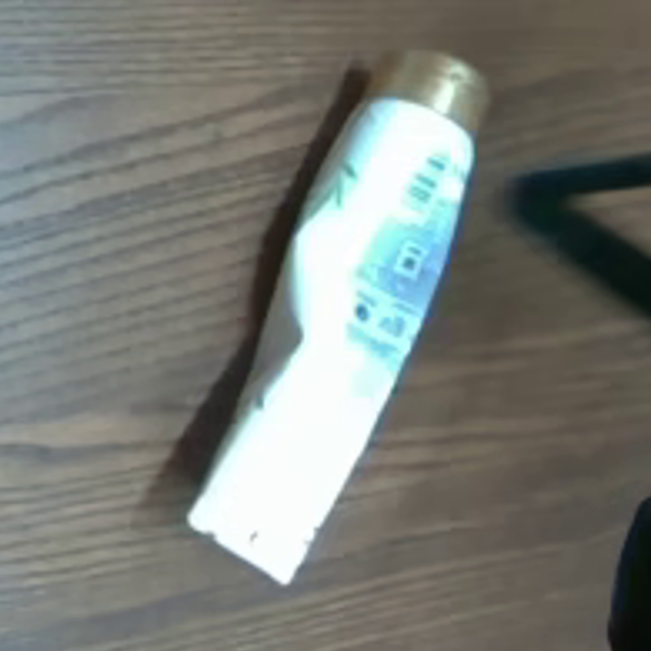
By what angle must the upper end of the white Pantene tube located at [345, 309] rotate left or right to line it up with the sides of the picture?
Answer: turn it left by 21 deg
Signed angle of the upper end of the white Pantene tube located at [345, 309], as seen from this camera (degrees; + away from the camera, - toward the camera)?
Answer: 14
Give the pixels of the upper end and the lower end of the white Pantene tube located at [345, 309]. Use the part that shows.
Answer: [444, 55] and [245, 564]
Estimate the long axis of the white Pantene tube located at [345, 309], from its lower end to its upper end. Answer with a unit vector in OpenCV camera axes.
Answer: [0.36, -0.91, 0.21]
